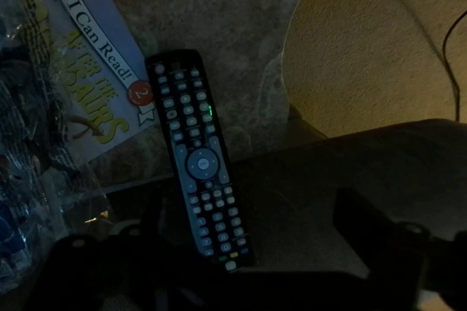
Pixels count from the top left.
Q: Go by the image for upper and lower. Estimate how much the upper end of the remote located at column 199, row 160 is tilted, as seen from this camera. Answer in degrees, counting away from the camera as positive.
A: 3
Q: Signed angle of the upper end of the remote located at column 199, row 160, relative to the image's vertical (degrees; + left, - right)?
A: 15
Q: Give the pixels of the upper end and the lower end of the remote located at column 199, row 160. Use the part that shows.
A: column 170, row 51 and column 228, row 271
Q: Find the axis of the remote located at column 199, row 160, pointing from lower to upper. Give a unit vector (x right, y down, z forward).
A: [-0.26, -0.97, 0.04]
